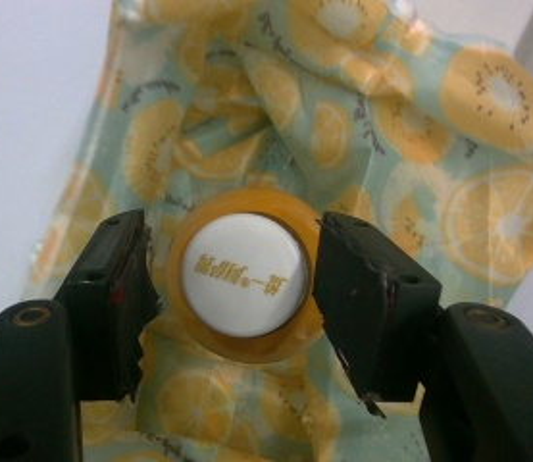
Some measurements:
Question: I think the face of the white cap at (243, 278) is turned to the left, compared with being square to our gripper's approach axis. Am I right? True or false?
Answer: true

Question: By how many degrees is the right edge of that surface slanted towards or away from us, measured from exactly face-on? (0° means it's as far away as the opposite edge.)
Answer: towards by 3 degrees

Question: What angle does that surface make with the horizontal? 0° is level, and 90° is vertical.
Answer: 1 degree

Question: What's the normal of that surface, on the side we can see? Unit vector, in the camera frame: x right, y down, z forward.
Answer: (0.00, -0.07, -1.00)

